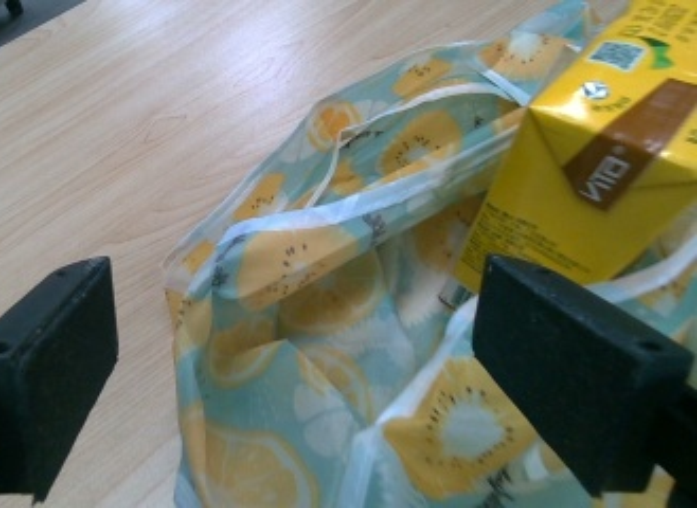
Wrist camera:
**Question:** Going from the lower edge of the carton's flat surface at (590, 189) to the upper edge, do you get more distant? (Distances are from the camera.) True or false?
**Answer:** False

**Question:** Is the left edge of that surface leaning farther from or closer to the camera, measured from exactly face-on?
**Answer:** Farther from the camera

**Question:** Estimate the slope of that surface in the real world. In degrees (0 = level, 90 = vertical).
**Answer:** 85°

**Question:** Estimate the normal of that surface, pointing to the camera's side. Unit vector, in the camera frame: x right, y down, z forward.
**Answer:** x=-0.68, y=0.56, z=-0.47

